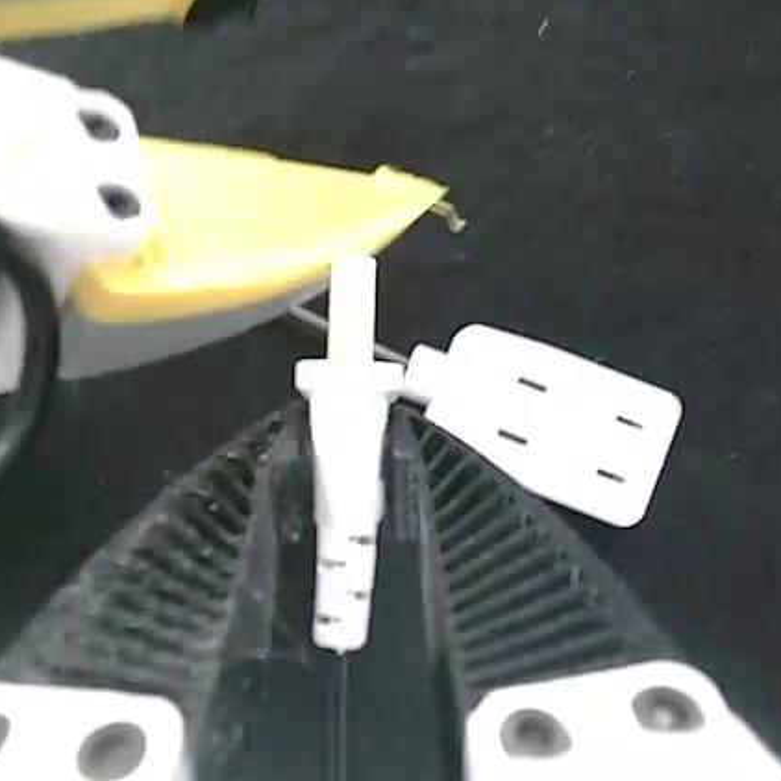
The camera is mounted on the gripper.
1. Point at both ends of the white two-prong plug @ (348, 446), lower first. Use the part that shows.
(345, 652) and (351, 256)
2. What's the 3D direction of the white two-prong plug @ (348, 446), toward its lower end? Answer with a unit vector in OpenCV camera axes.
(-0.01, 1.00, 0.00)
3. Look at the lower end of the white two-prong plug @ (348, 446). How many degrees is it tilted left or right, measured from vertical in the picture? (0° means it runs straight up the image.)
Left by 1°
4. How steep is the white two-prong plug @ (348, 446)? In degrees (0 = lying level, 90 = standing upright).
1°
